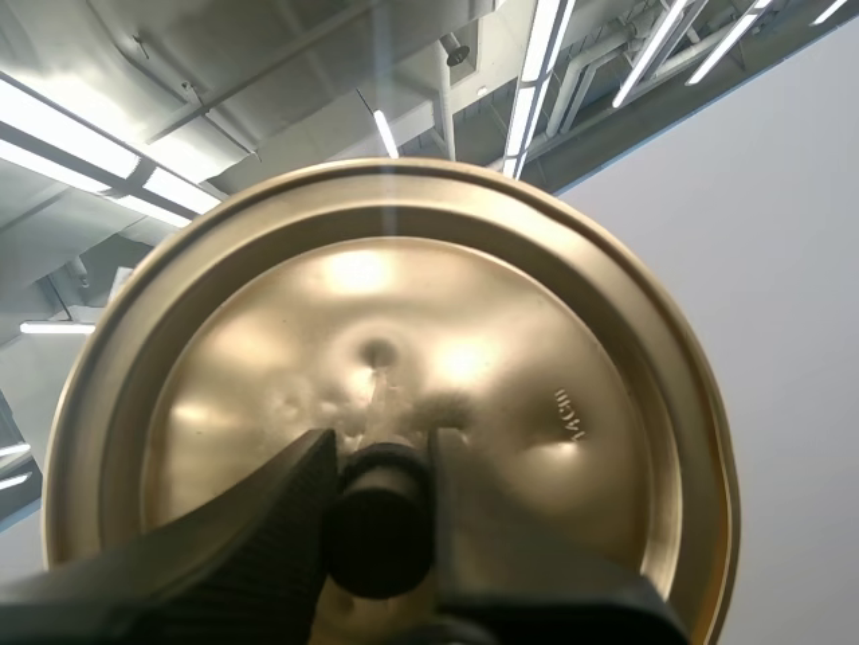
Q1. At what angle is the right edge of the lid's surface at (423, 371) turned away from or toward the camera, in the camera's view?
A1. toward by 4 degrees

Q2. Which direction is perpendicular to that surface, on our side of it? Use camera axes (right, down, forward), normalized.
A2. [-0.05, -0.08, -1.00]

